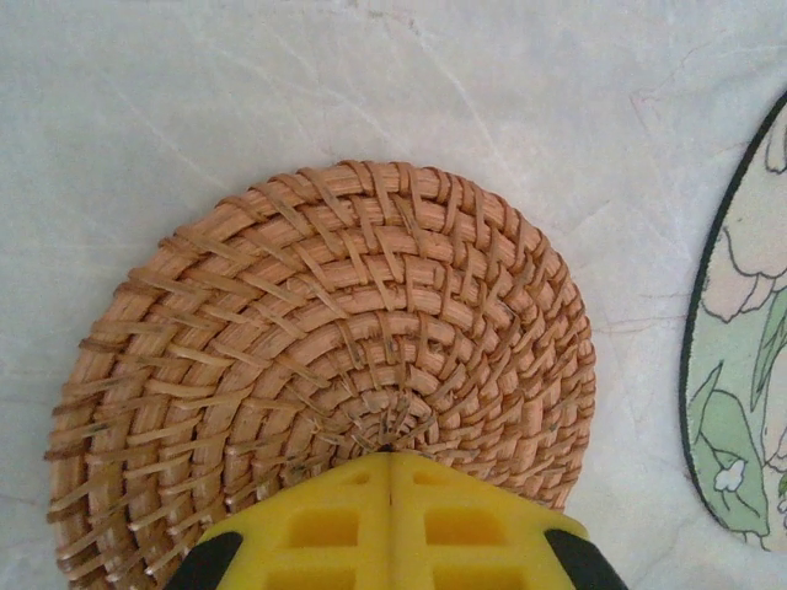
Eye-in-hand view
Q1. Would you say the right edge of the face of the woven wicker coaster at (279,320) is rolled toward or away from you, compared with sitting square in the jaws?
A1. away

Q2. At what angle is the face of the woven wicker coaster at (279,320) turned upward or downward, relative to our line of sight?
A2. 15° down

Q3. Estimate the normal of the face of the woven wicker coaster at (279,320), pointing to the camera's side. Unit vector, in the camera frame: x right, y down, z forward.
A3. x=0.35, y=0.21, z=-0.91

